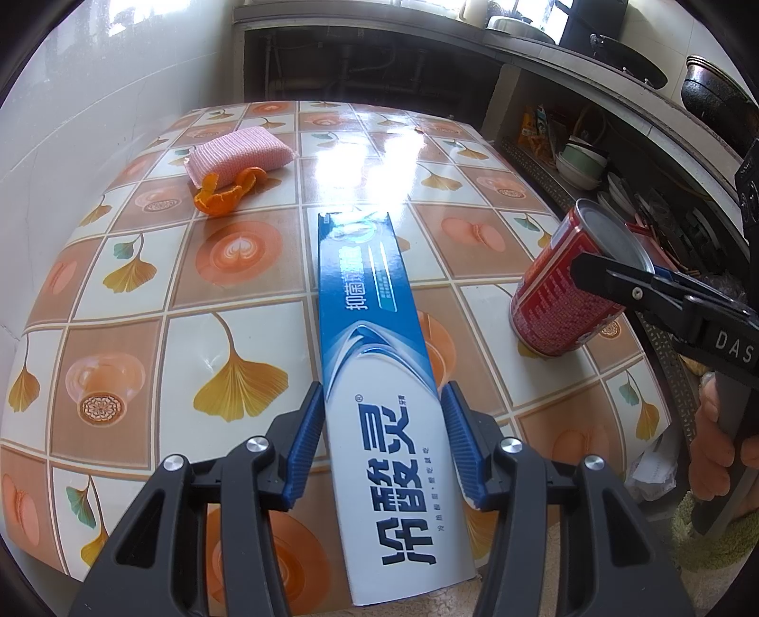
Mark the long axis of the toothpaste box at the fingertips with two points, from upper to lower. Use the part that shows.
(353, 207) and (416, 599)

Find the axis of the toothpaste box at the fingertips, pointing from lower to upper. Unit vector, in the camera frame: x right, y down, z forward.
[-0.14, -0.75, 0.65]

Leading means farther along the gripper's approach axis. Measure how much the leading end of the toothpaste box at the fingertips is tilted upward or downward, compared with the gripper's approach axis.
36° up

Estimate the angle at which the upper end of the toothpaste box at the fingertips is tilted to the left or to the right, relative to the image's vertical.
9° left

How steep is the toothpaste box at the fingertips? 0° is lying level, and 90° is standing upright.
5°

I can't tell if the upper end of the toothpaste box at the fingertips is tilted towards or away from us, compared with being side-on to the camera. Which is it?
Away

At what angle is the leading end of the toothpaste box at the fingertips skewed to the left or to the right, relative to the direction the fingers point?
10° left

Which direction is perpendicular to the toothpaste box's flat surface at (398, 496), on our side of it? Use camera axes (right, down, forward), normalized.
[0.10, -0.74, -0.66]

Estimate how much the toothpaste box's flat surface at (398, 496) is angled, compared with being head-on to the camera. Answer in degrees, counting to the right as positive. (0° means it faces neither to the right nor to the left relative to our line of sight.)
9

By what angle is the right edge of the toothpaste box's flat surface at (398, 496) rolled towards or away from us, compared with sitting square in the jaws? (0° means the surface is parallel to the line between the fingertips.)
5° away

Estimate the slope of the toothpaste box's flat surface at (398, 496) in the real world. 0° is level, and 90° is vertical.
12°

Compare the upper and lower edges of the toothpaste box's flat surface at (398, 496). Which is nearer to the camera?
Lower

